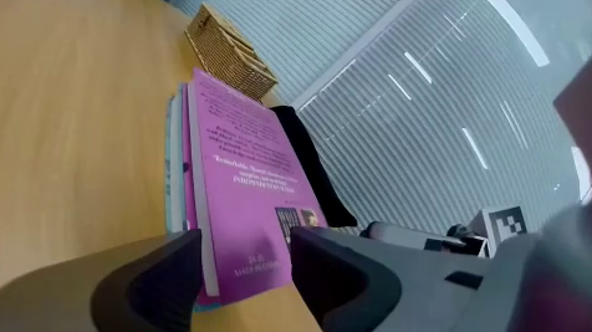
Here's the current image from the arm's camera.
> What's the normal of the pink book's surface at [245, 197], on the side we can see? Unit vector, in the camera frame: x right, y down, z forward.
[0.75, -0.54, -0.39]
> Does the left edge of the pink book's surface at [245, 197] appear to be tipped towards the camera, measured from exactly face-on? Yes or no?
Yes.
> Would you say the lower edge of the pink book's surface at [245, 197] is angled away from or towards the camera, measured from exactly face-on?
Towards.
